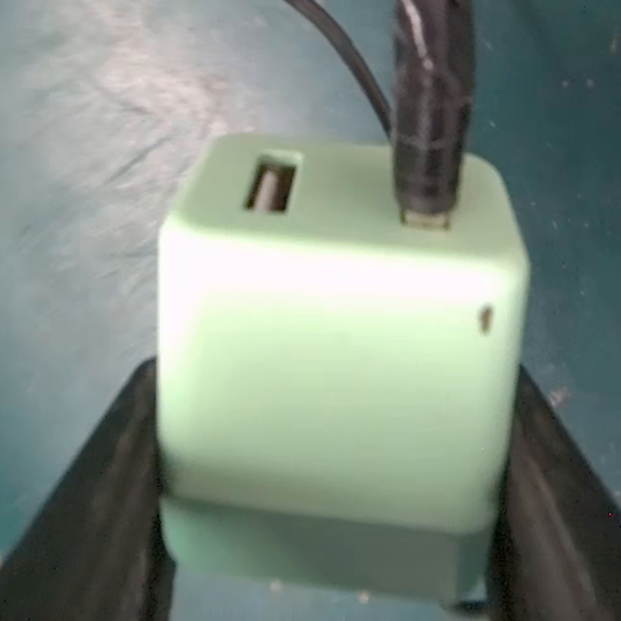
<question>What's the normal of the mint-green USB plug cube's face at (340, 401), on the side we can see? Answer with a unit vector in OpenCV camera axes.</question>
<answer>(-0.07, 0.56, -0.83)</answer>
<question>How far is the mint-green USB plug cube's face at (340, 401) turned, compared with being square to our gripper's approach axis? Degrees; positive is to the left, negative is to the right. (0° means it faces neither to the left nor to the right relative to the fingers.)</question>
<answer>4</answer>
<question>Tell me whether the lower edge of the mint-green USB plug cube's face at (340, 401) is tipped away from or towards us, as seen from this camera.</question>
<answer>Away</answer>
